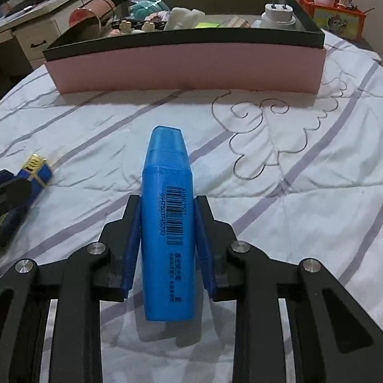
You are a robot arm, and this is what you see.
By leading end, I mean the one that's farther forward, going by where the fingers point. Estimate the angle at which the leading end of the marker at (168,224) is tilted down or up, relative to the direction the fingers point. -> 46° up
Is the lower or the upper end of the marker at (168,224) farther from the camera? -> the upper end
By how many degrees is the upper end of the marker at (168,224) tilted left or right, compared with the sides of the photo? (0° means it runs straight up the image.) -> 1° left
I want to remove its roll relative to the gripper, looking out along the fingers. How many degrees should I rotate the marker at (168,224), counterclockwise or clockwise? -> turn it 1° clockwise
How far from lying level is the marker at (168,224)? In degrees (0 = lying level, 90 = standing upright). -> 14°
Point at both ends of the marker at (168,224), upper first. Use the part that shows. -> (166,125) and (169,321)
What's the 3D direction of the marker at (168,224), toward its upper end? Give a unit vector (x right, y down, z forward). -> x=-0.06, y=-0.95, z=0.30
